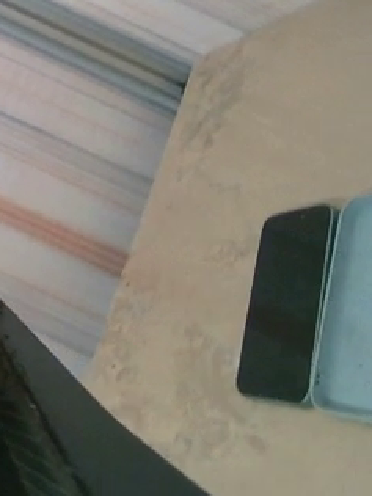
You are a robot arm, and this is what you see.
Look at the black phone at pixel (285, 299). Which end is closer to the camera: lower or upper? The lower end.
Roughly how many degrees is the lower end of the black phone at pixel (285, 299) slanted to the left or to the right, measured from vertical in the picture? To the left by 9 degrees.
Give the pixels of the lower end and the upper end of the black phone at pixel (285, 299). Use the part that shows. (268, 403) and (302, 200)
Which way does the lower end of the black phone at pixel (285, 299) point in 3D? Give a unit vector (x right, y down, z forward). (-0.23, 0.93, -0.29)
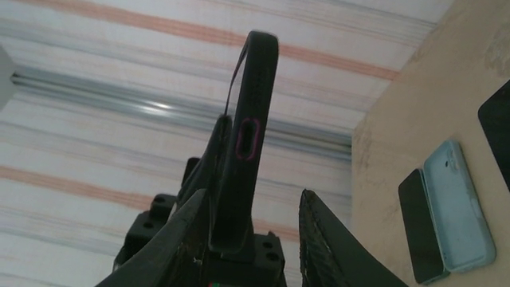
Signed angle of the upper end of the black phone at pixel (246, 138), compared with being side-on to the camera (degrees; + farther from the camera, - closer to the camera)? -5
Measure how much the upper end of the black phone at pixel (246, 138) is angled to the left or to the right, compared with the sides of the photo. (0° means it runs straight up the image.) To the right by 11 degrees.
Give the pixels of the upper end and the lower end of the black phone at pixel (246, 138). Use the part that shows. (267, 33) and (223, 252)
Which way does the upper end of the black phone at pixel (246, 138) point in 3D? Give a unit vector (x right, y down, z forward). (0.20, -0.98, -0.09)
